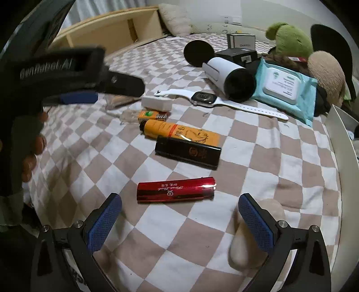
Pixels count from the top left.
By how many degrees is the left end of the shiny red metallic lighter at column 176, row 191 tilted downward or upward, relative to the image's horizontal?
4° down.
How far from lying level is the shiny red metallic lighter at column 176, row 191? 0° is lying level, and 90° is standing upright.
2°.
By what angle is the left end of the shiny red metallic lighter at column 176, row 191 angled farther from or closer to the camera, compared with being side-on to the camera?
7° farther.
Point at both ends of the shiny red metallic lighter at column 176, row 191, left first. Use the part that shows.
column 136, row 192 and column 216, row 187
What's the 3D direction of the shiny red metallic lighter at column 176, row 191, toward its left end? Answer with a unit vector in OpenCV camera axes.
[-0.99, 0.09, 0.06]
